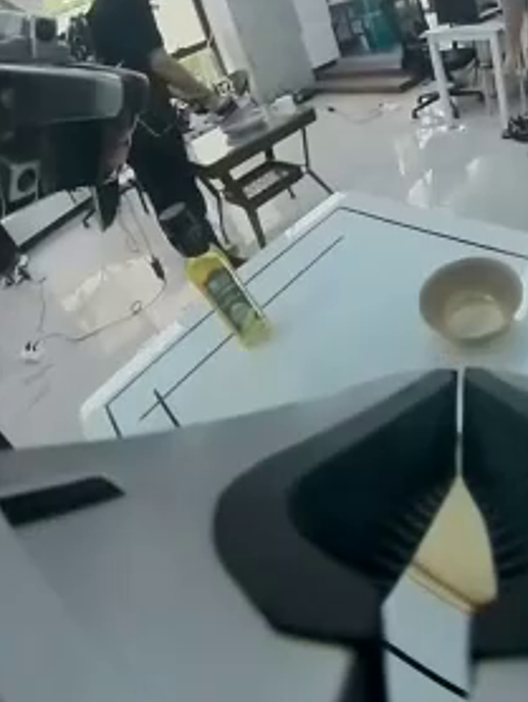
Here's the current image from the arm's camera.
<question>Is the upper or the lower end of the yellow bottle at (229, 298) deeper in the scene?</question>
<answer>lower</answer>
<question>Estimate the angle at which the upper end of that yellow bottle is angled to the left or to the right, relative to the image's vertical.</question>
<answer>left by 37 degrees</answer>
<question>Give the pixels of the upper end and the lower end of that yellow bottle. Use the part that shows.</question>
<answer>(196, 252) and (263, 342)</answer>
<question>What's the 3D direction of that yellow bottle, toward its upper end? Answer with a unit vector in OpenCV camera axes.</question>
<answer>(-0.49, -0.58, -0.65)</answer>
